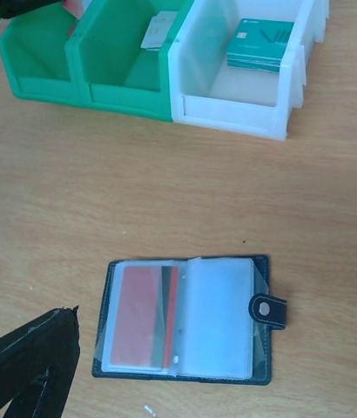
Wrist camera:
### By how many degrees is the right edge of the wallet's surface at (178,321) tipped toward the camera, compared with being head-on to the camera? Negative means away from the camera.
23

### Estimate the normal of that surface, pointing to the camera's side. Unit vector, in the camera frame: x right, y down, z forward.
x=-0.38, y=-0.37, z=-0.85

